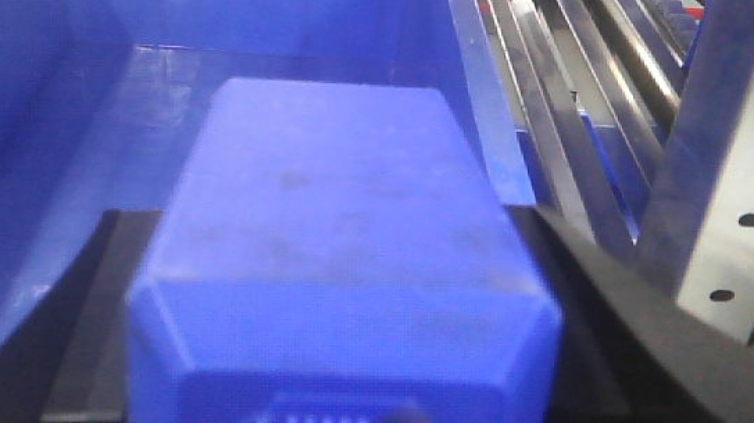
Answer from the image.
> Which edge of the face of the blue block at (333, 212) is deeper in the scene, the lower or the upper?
Upper
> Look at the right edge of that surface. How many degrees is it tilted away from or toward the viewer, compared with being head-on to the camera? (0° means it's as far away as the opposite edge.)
Away by 7°
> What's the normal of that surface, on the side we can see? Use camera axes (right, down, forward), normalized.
x=0.09, y=-0.84, z=-0.53
